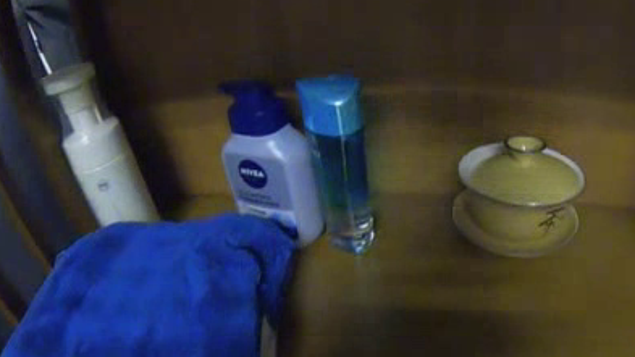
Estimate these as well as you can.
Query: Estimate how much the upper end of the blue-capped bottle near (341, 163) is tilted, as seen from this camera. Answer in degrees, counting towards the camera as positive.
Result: 34
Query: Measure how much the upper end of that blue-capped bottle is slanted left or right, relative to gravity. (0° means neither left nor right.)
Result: 1 deg left
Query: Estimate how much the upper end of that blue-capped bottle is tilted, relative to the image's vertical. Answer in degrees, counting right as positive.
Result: -10
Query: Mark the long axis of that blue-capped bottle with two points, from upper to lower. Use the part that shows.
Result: (327, 75) and (358, 252)
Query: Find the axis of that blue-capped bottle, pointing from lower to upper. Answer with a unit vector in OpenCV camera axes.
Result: [-0.17, -0.81, -0.56]
